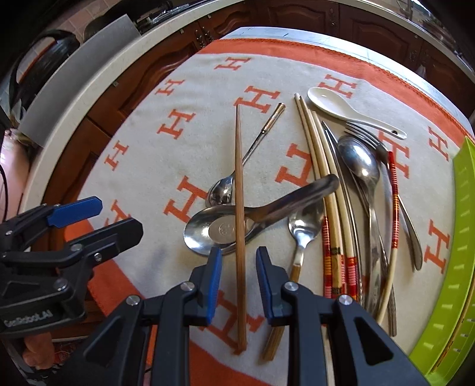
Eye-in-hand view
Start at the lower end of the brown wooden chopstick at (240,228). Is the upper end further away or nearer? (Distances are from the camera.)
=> further away
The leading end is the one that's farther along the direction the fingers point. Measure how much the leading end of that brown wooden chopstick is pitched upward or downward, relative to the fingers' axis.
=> up by 55 degrees
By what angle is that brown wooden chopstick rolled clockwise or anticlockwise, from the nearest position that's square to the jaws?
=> anticlockwise by 1 degree
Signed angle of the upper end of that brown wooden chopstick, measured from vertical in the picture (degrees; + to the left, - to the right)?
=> 1
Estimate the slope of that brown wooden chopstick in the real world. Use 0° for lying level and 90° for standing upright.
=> 2 degrees
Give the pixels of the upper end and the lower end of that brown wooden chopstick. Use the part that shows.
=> (237,104) and (242,351)
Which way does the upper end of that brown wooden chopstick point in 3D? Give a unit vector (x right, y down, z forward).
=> x=-0.02, y=-0.91, z=0.41
